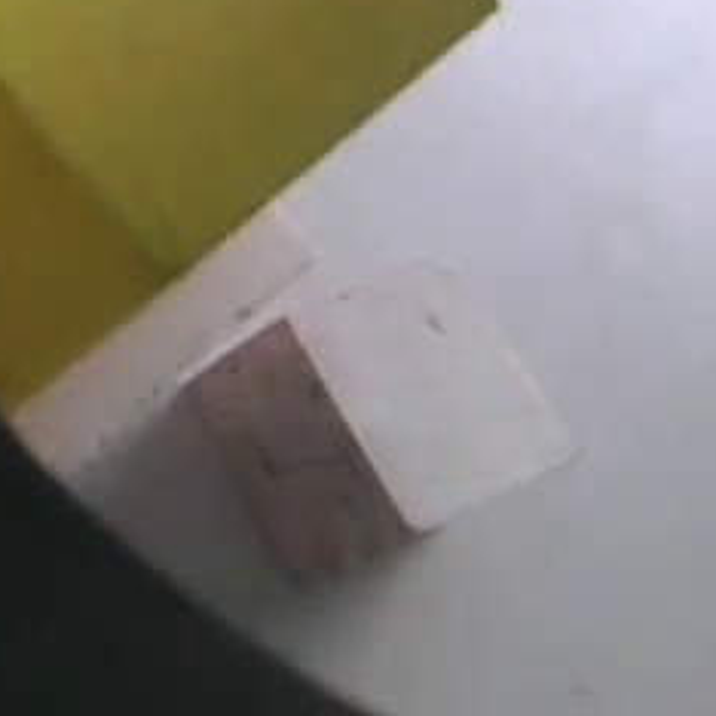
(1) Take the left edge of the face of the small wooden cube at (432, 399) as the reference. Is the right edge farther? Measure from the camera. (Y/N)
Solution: Y
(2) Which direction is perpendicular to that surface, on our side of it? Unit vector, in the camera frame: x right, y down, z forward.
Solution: (0.50, -0.36, -0.79)
